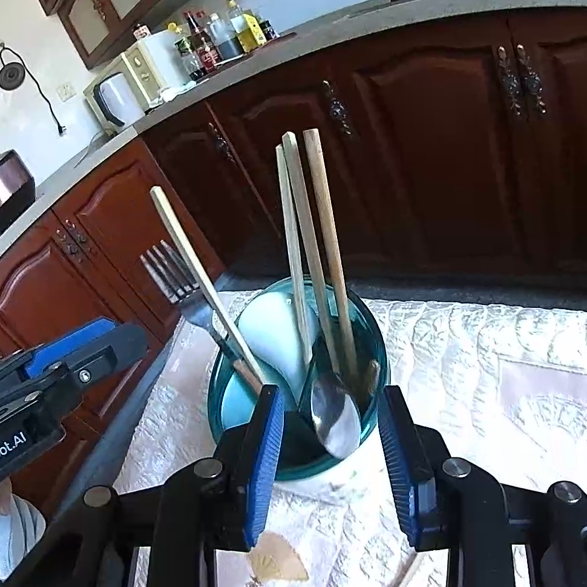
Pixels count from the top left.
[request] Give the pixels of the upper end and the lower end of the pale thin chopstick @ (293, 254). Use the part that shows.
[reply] (281, 144) and (308, 364)
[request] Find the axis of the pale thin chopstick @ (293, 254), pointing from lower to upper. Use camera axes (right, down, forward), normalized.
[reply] (-0.12, -0.92, -0.38)
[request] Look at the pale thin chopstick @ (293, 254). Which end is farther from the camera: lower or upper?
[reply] lower
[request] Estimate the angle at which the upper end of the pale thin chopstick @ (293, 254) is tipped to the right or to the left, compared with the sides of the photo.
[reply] 7 degrees left
